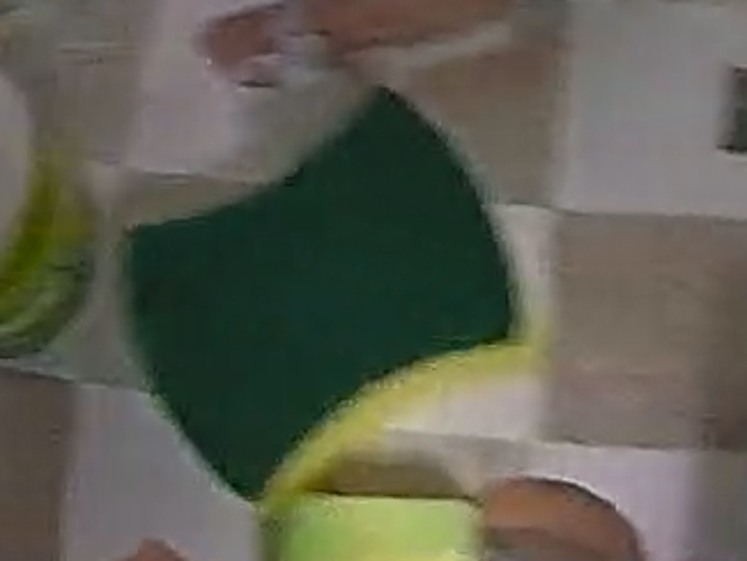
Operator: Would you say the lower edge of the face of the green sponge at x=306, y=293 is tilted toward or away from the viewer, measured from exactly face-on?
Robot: toward the viewer
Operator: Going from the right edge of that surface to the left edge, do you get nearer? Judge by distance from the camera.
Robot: no
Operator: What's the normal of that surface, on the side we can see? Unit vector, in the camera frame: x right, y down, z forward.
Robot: [-0.27, -0.32, -0.91]
